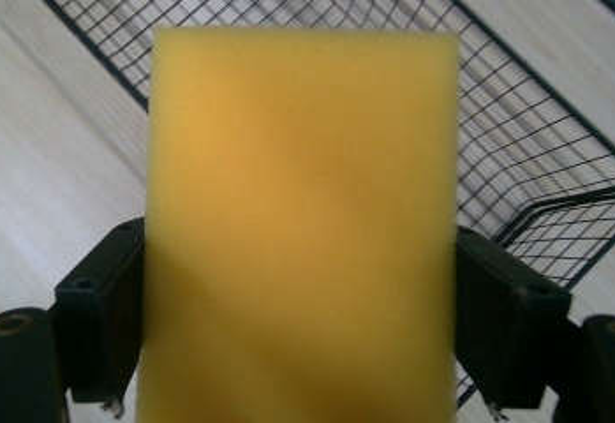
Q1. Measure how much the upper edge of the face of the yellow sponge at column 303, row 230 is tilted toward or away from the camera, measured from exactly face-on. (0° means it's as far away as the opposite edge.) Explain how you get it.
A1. Normal (right, down, forward): x=0.14, y=0.00, z=-0.99
Result: 3° toward the camera

